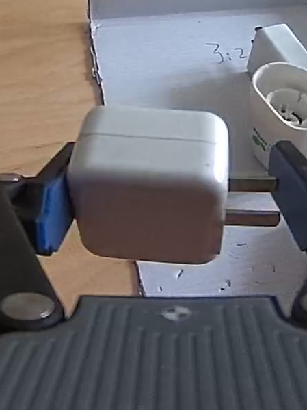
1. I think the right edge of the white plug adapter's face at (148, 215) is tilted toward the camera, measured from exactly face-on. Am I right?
Yes.
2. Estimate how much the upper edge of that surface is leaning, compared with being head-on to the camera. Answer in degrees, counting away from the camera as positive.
-49
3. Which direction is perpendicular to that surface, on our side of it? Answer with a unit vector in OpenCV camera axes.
[-0.11, 0.74, -0.67]
